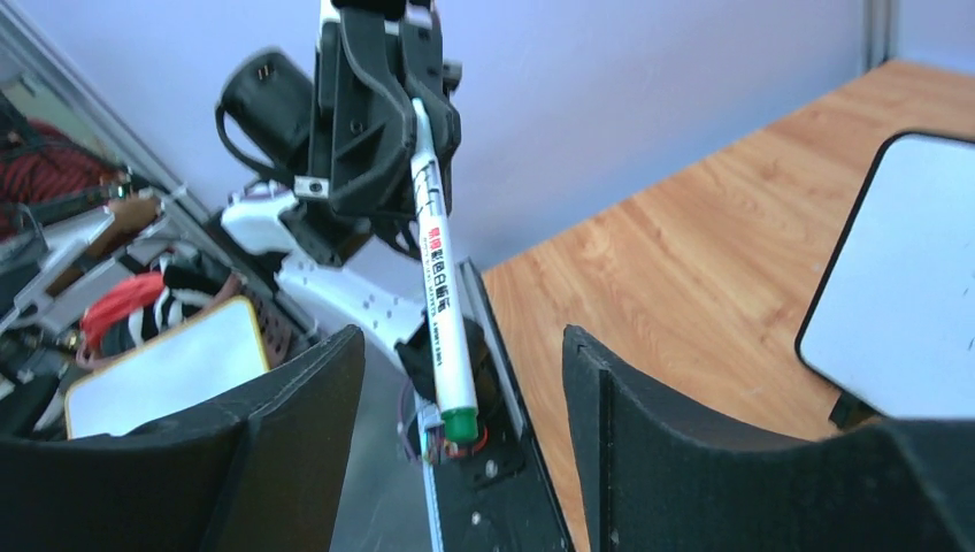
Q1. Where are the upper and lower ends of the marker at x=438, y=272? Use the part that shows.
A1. x=416, y=99 and x=461, y=444

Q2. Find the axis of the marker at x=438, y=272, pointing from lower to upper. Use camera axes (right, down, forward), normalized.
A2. [-0.16, -0.87, 0.46]

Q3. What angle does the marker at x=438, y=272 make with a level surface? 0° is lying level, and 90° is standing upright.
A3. 24 deg

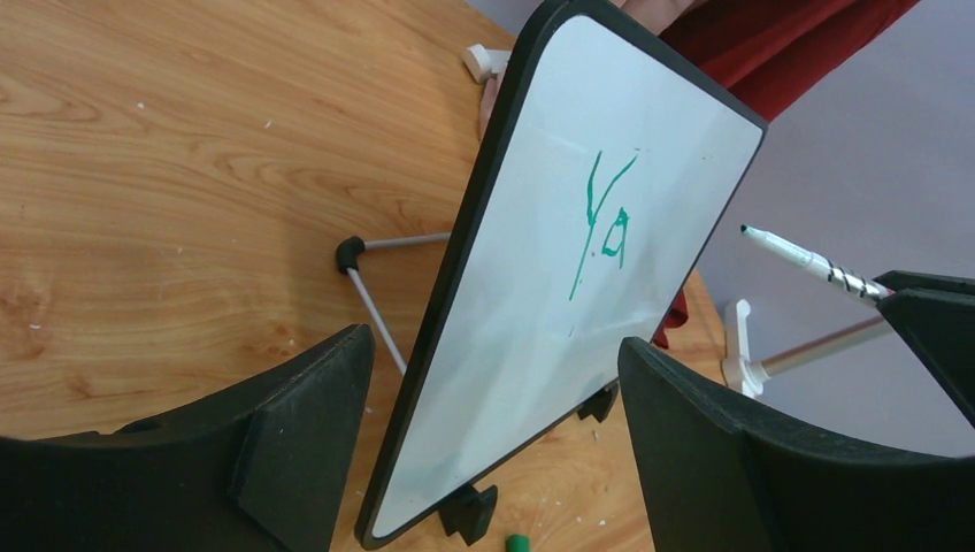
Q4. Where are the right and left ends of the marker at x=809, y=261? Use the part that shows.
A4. x=886, y=300 and x=740, y=227

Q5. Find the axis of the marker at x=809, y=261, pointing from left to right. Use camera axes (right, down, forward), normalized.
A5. [0.86, 0.48, -0.17]

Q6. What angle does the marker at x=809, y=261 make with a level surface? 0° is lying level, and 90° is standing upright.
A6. 29 deg

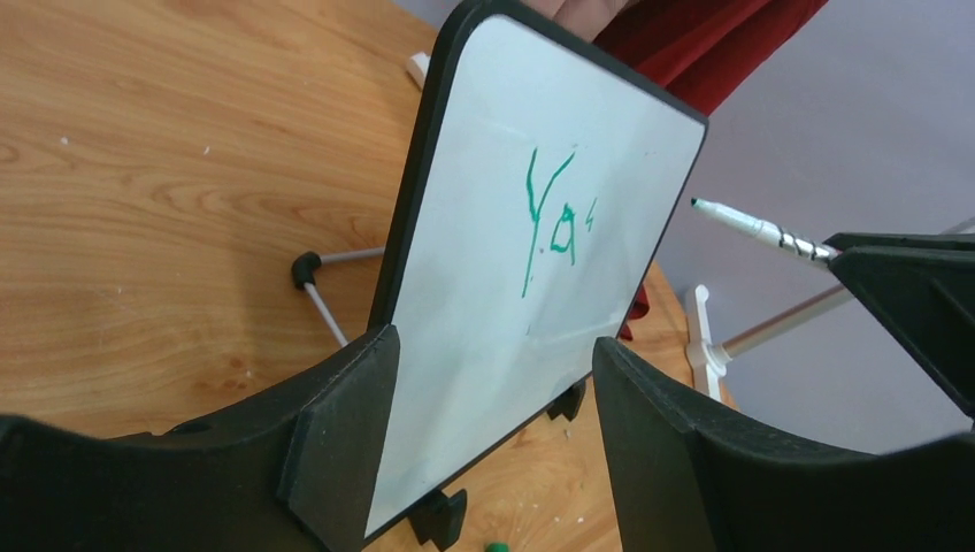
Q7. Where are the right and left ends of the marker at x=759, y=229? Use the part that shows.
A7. x=834, y=261 and x=691, y=200

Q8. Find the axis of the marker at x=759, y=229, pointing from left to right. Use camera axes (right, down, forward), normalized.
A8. [0.91, 0.40, -0.10]

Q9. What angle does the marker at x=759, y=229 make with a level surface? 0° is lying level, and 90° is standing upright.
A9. 28 deg

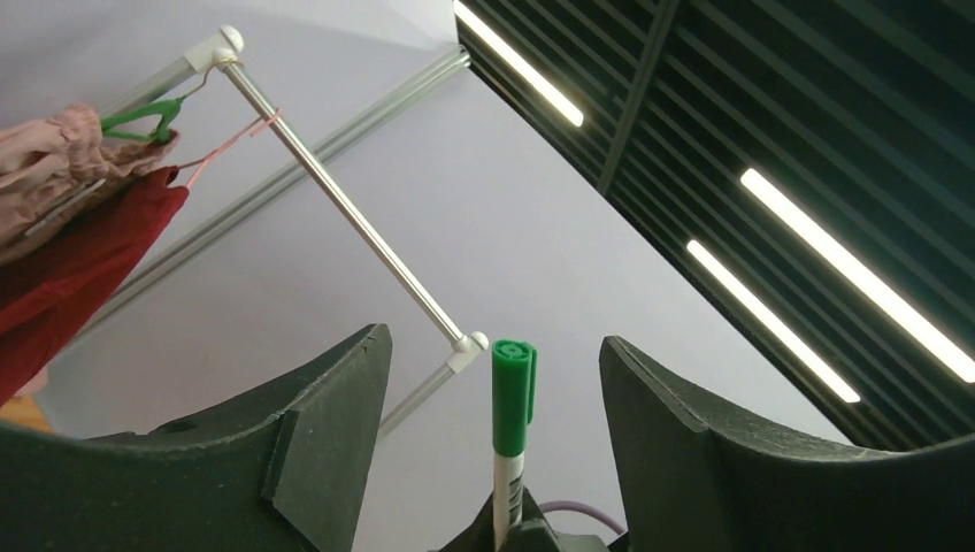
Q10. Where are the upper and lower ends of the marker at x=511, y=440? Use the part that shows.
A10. x=516, y=341 and x=505, y=551

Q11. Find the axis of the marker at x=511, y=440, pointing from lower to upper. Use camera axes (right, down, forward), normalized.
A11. [0.01, -0.87, -0.49]

